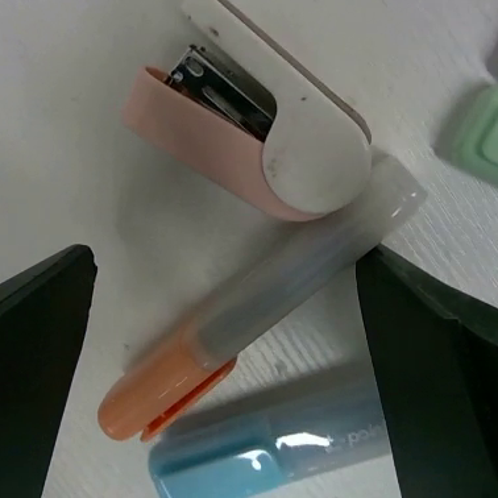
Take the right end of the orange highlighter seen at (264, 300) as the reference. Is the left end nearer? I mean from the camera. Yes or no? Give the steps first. Ends: left (104, 432); right (412, 175)
Axis, right to left (right, down, forward): [-0.72, 0.62, 0.31]
Result: no
